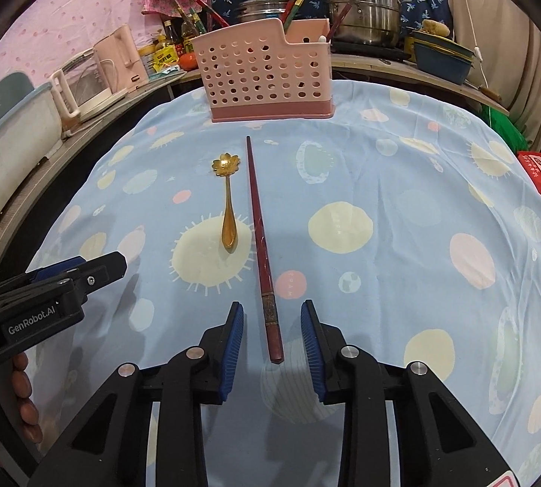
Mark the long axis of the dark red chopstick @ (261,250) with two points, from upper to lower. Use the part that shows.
(248,136) and (277,364)

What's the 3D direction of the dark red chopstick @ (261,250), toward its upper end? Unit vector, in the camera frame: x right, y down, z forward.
(-0.13, -0.77, 0.62)

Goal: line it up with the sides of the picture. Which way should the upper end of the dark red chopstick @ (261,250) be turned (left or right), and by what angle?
turn it right by 7°

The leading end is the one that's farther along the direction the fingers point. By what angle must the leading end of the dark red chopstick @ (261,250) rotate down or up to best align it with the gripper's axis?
turn it down by 39°

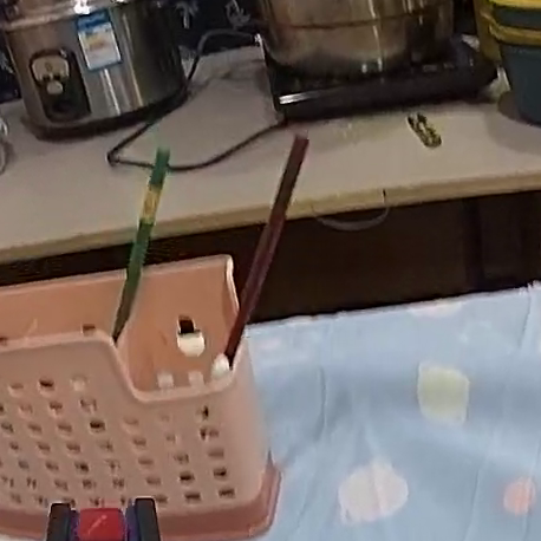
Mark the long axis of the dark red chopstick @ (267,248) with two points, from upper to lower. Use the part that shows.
(303,134) and (228,360)

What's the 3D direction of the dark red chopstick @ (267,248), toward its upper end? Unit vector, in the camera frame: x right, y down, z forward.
(0.32, -0.91, -0.25)

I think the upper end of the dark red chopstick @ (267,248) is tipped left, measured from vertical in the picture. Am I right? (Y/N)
N

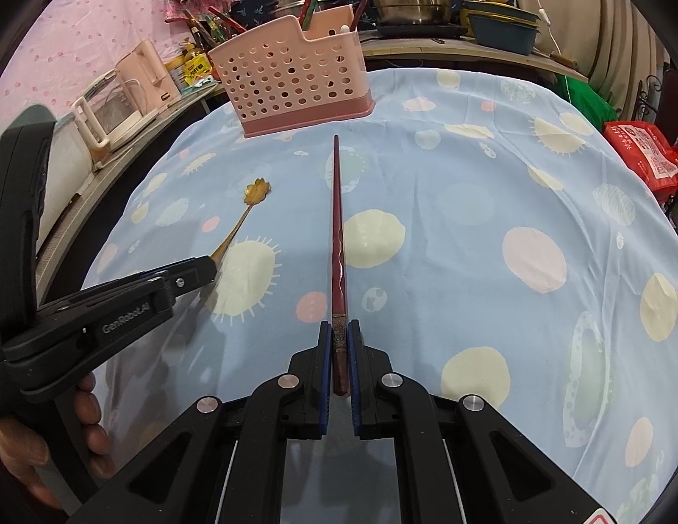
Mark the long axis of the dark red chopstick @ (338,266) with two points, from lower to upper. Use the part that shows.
(340,396) and (336,135)

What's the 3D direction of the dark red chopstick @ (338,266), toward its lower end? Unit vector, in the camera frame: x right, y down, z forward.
(0.01, 0.78, -0.62)

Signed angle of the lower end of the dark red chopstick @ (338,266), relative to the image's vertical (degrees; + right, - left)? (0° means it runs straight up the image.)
1

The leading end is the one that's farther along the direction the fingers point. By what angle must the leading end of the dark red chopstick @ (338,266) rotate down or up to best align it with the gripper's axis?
turn it down by 37°

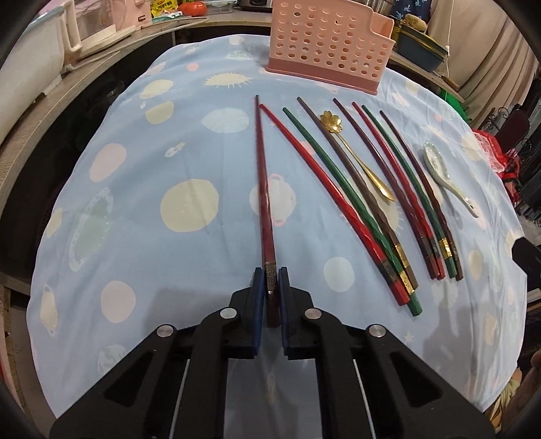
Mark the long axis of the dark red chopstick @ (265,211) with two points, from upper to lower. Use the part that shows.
(256,95) and (275,327)

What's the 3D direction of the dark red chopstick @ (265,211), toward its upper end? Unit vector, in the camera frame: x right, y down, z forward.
(-0.08, -0.88, 0.47)

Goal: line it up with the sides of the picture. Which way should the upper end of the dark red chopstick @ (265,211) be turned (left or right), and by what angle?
turn it right by 5°

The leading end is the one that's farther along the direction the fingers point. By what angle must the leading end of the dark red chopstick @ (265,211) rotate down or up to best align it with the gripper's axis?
turn it down by 46°

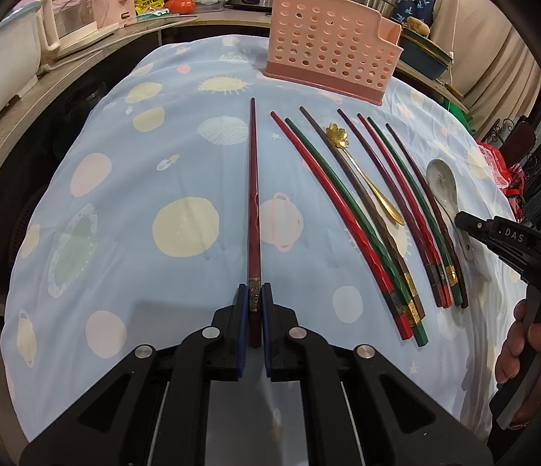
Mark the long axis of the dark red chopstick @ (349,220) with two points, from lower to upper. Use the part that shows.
(408,338) and (271,112)

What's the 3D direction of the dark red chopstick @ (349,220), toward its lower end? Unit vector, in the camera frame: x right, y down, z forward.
(0.41, 0.84, -0.36)

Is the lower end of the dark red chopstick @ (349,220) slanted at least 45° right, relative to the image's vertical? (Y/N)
N

